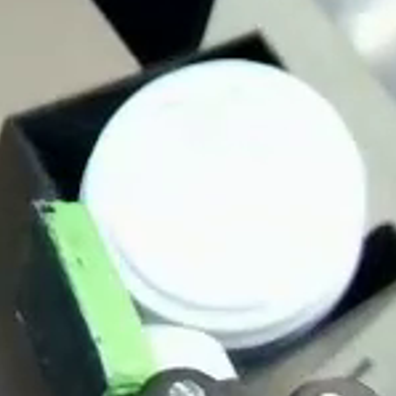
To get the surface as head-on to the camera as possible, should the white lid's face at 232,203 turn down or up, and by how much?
Turn it 20° down.

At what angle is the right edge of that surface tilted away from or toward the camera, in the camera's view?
7° away from the camera.

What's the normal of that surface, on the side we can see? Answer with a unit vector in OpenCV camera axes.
x=0.08, y=-0.34, z=-0.94

